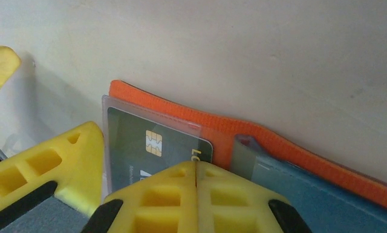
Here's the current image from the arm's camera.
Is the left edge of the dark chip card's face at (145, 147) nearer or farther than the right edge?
farther
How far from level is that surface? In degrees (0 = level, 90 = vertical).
4°
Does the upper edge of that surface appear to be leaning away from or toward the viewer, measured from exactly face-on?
toward the viewer
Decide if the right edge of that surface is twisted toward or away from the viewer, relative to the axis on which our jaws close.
toward the viewer
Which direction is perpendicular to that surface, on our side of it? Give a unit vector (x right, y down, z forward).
(-0.52, 0.33, -0.79)
